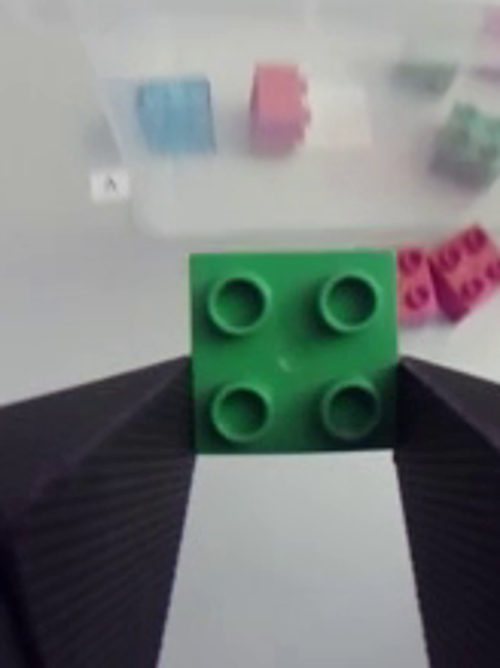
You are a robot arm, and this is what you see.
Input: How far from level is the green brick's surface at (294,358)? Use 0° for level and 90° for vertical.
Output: 24 degrees.
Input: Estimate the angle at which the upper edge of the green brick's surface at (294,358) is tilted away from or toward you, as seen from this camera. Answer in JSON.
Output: {"direction": "toward", "degrees": 7}
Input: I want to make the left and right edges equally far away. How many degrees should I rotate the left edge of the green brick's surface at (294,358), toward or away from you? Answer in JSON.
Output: {"turn": "toward", "degrees": 1}
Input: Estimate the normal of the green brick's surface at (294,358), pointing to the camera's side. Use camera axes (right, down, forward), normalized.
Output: x=-0.08, y=0.09, z=-0.99
